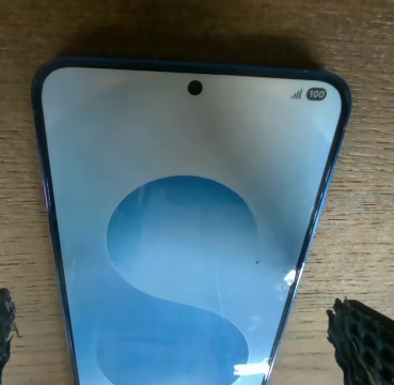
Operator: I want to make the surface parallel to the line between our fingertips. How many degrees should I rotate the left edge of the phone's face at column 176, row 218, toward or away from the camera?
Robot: turn it 2° away from the camera
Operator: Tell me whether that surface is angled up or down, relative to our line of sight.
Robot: down
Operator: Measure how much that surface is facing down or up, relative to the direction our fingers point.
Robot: 3° down
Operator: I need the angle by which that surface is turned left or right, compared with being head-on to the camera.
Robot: 2° right
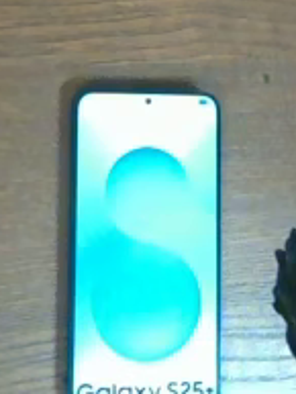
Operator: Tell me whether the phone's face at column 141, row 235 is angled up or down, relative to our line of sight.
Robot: down
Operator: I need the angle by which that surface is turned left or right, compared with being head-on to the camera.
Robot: 20° right
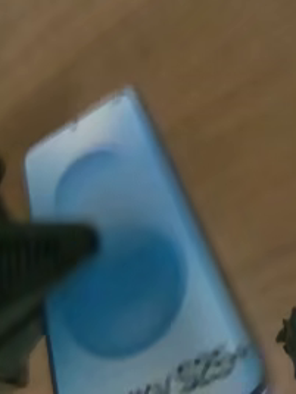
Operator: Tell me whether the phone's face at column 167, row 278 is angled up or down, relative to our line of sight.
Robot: up
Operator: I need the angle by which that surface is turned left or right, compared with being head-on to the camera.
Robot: 28° left
